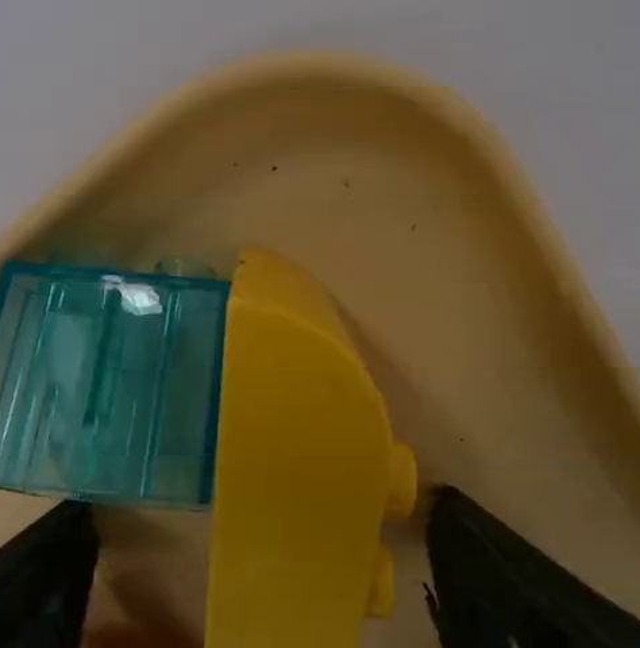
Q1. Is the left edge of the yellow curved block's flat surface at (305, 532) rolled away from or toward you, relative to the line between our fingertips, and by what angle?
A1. Toward me by 1°.

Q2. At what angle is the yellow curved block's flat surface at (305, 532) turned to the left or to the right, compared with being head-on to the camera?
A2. To the right by 7°.

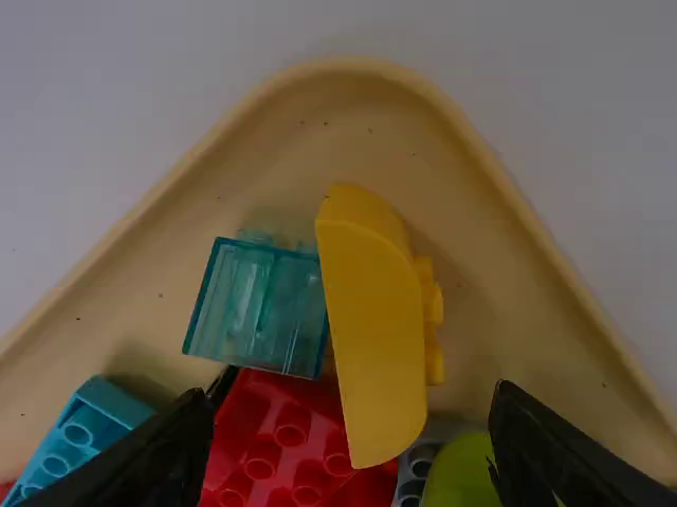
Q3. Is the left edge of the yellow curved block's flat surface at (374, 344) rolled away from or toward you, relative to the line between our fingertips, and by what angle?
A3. Away from me by 2°.

